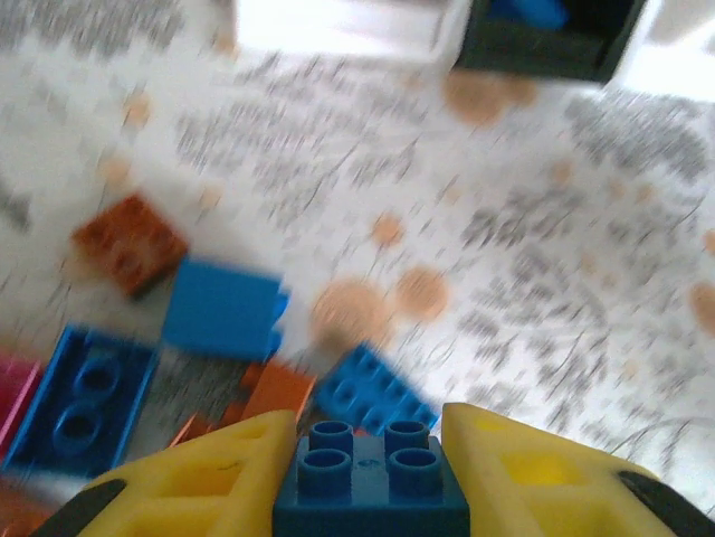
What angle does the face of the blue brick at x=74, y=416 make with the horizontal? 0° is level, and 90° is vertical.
2°
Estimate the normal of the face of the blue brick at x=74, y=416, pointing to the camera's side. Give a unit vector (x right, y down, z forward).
[0.35, -0.30, -0.89]
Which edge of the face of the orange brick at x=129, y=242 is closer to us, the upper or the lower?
the lower edge
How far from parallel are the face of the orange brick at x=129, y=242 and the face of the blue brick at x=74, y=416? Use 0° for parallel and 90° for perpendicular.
4°
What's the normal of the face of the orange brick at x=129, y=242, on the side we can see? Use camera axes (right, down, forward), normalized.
[0.34, -0.24, -0.91]
